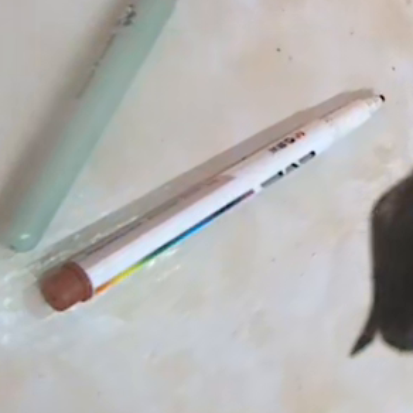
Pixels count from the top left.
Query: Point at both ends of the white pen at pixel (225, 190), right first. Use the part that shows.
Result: (383, 94) and (45, 299)
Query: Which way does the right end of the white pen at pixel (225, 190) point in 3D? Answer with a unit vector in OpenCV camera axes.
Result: (0.71, -0.42, 0.56)
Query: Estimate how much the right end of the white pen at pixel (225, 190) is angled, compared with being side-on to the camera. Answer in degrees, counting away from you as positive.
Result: 37
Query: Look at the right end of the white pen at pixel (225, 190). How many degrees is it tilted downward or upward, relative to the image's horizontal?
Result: Up by 31 degrees.
